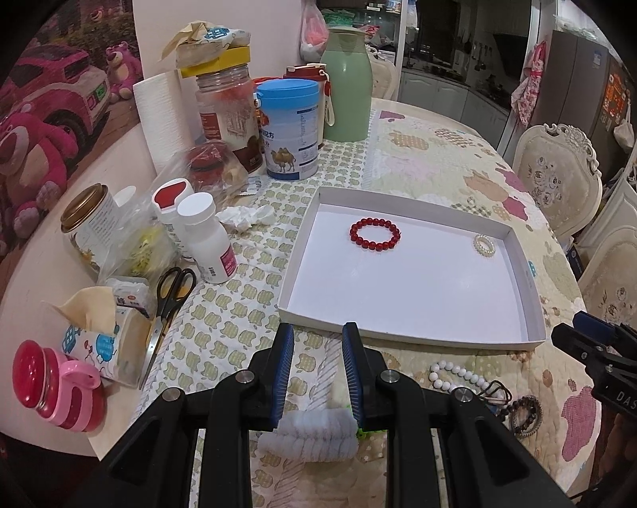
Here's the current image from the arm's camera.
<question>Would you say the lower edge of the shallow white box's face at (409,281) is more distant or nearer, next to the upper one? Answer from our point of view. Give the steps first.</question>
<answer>Normal (right, down, forward): [0.00, -0.63, -0.78]
Result: Nearer.</answer>
